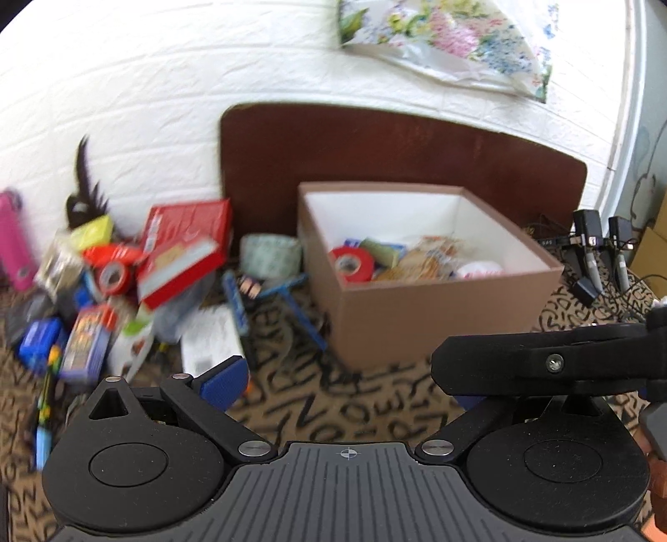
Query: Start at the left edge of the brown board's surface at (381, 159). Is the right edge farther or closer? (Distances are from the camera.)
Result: Farther.
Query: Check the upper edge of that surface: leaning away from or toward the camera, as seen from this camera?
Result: Toward.
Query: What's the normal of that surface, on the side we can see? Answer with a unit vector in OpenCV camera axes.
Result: (0.22, 0.51, -0.83)
